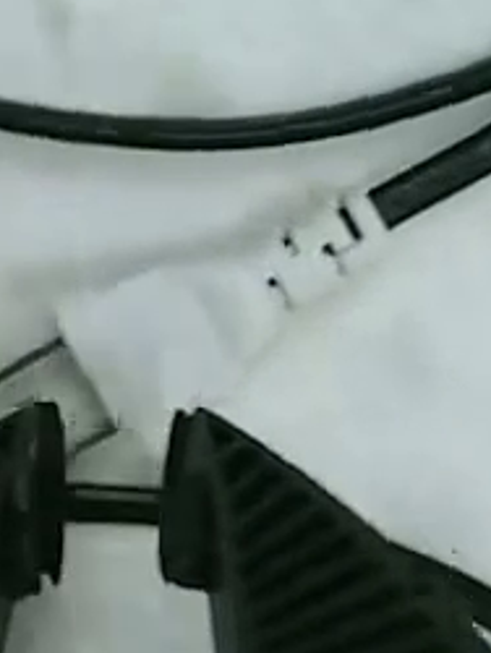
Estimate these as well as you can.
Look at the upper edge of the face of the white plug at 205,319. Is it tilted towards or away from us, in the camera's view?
Towards.

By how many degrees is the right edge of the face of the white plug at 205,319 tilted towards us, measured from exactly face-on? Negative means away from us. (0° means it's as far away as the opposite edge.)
7

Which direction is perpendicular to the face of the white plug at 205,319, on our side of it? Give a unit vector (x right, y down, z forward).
x=-0.08, y=0.27, z=-0.96

